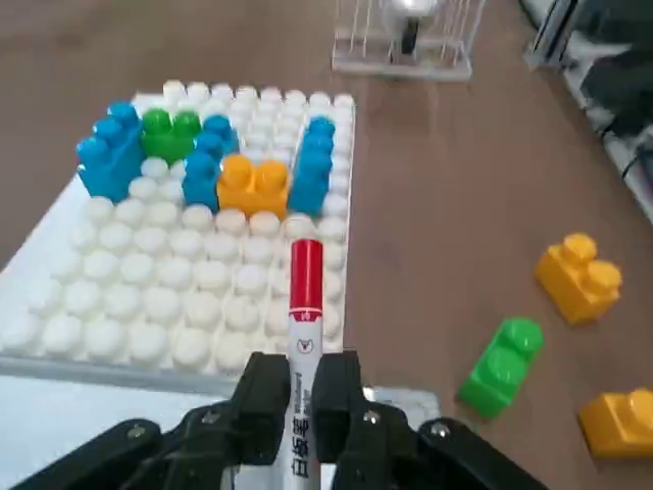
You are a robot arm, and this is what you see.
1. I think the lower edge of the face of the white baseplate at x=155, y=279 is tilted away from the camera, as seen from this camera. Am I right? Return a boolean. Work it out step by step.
Normal (right, down, forward): [0.04, -0.65, -0.76]
Result: false
